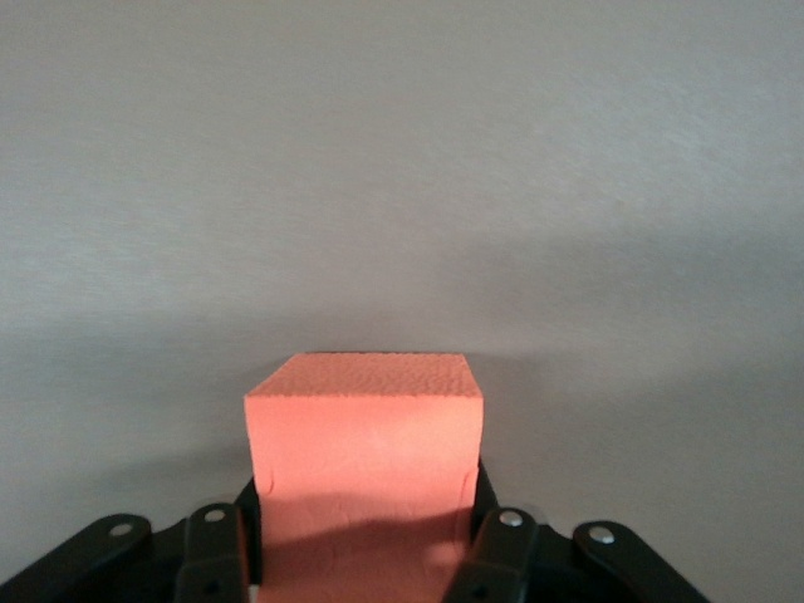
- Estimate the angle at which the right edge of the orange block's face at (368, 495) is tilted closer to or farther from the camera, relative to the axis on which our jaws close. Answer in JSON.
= {"direction": "closer", "degrees": 1}
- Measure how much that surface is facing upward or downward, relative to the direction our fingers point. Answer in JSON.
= {"direction": "down", "degrees": 5}
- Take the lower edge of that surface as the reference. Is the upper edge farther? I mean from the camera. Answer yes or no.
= No.
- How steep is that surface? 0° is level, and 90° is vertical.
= 5°.
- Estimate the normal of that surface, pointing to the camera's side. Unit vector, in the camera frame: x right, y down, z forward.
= (-0.03, 0.16, -0.99)
